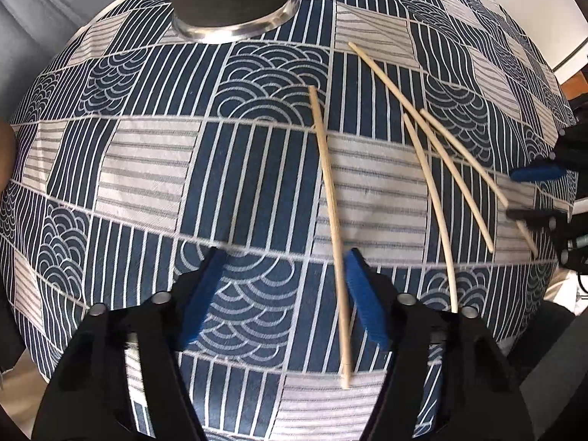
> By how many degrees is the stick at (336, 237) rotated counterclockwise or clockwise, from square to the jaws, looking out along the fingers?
7 degrees counterclockwise.
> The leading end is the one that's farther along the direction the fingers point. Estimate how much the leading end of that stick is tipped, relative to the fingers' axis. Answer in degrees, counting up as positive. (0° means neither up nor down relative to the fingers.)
65
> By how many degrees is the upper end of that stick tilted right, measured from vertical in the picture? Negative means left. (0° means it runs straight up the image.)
-7
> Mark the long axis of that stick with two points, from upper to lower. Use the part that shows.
(311, 85) and (346, 389)
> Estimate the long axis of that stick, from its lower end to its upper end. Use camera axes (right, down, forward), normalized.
x=-0.12, y=-0.99, z=0.06
